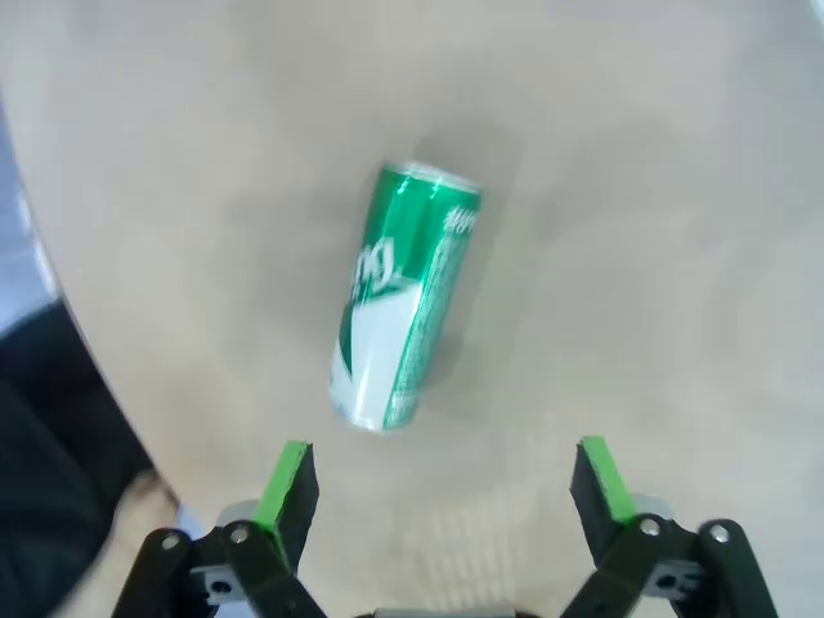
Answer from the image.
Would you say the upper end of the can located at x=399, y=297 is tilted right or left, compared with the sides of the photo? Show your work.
Ends: upper x=431, y=166; lower x=367, y=428
Result: Right.
